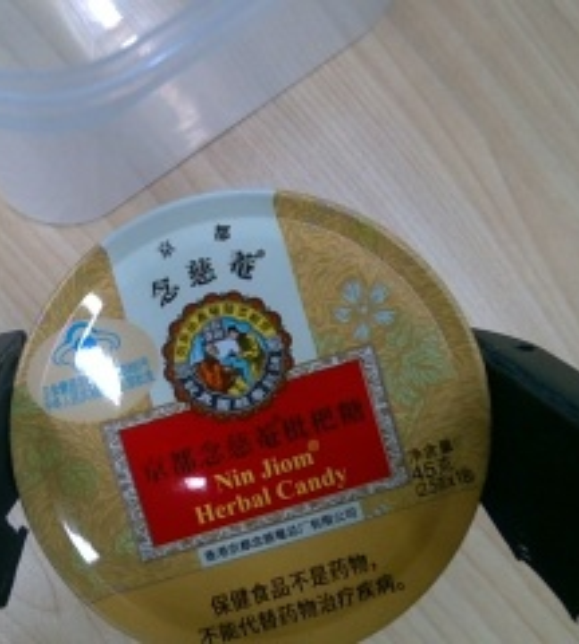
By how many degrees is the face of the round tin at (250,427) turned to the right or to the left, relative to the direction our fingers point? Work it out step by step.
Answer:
Normal (right, down, forward): [0.18, 0.01, -0.98]
Fingers: [-0.17, -0.29, 0.94]
Result: 0 deg
